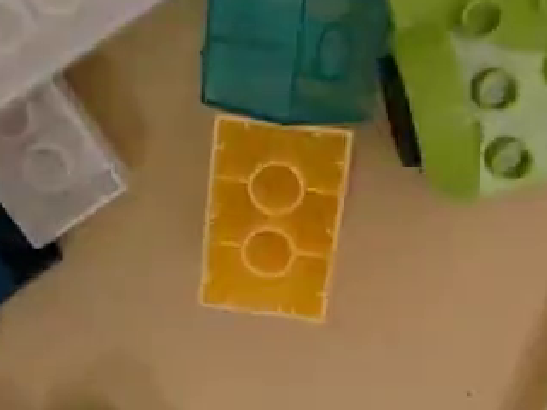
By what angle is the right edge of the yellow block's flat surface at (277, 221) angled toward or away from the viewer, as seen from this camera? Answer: 5 degrees toward.
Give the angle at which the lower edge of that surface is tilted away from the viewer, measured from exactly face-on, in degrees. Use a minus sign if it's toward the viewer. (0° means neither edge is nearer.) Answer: 15
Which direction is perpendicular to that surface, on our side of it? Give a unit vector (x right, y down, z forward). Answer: [-0.08, 0.23, -0.97]
